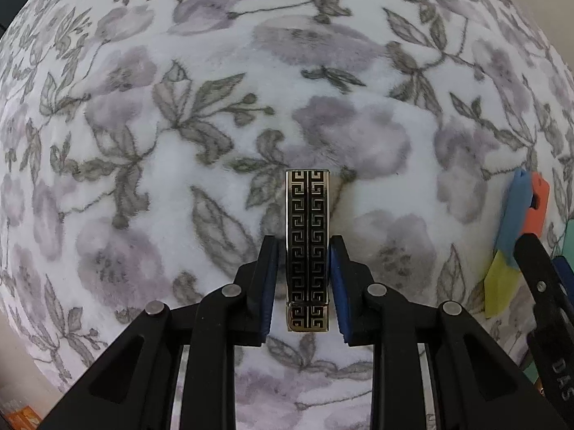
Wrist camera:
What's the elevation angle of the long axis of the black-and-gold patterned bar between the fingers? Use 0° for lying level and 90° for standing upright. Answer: 0 degrees
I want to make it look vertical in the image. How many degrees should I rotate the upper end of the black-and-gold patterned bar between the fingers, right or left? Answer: turn it left by 1 degree
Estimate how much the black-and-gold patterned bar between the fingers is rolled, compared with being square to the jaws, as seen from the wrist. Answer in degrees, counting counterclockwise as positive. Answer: -1
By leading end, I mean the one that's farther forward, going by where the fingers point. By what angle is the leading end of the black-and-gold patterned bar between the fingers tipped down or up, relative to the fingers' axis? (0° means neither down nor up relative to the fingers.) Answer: up by 67 degrees
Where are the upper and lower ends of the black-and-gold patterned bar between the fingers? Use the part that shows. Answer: 309,168 and 304,332
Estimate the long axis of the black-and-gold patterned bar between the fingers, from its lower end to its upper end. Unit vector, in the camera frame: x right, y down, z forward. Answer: x=0.03, y=-1.00, z=-0.02
